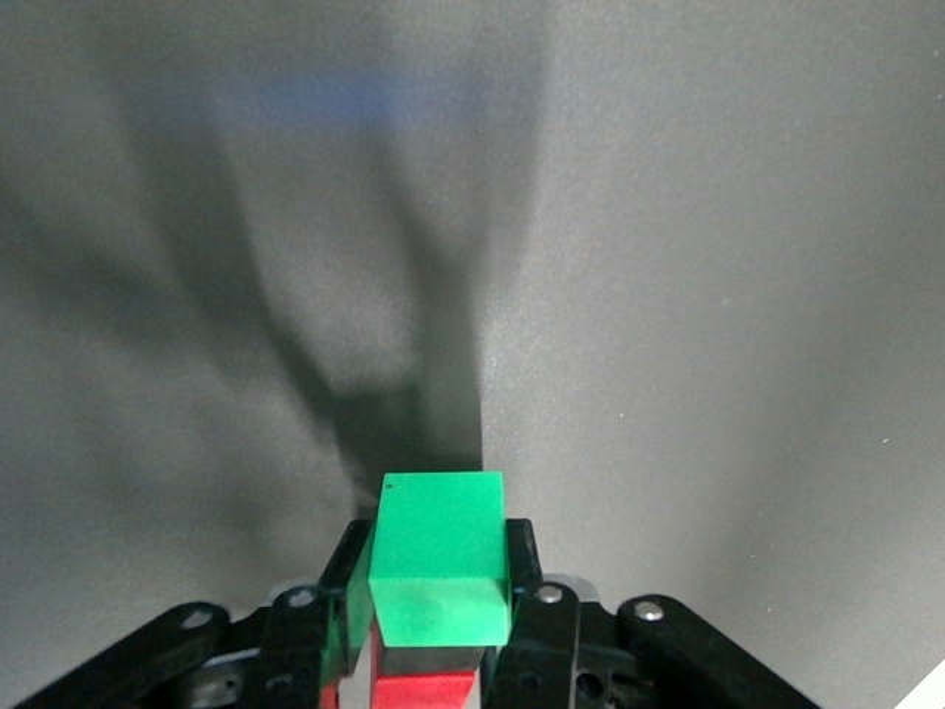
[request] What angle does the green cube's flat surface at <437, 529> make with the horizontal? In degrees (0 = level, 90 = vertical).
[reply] 90°.
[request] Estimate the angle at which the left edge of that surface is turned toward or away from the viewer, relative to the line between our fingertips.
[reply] Toward the viewer by 2°.
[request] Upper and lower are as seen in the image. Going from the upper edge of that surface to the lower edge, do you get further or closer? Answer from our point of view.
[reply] Closer.
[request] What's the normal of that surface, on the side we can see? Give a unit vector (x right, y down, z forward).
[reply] x=0.02, y=-0.82, z=-0.57
